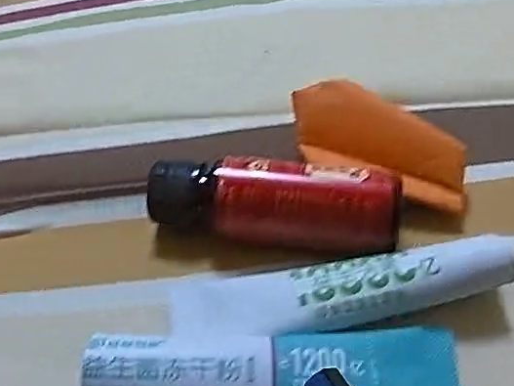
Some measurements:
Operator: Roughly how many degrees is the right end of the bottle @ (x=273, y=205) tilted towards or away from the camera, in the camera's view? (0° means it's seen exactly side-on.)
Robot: 6° towards the camera.
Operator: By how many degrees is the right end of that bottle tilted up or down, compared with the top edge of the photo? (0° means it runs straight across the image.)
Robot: 7° down.
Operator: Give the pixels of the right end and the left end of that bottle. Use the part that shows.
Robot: (x=399, y=222) and (x=146, y=189)
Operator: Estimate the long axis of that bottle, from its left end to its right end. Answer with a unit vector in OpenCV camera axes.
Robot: (0.98, 0.12, -0.14)
